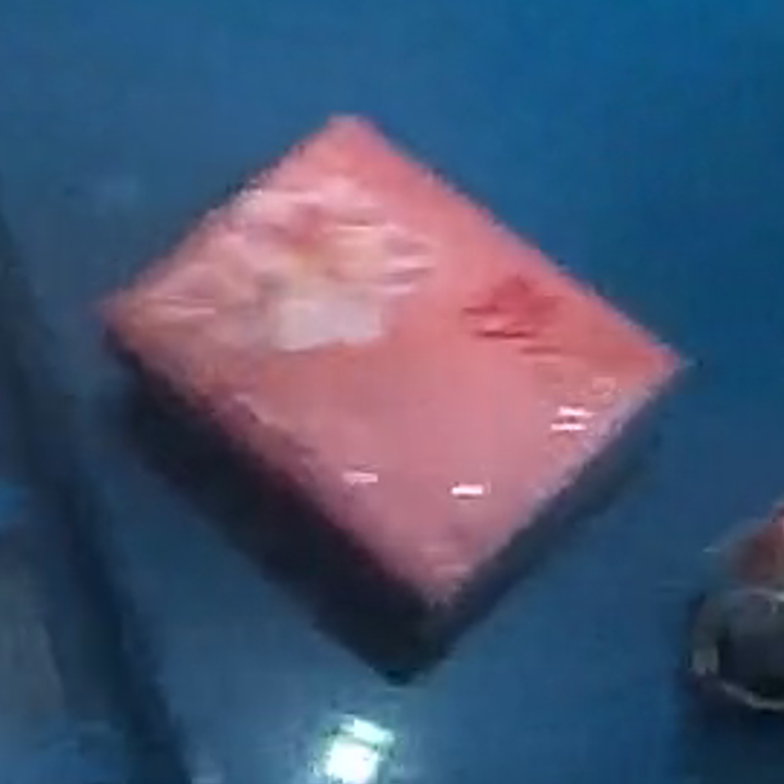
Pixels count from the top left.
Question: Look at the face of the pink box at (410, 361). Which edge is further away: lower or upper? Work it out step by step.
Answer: Normal (right, down, forward): x=0.09, y=-0.40, z=-0.91
Result: upper

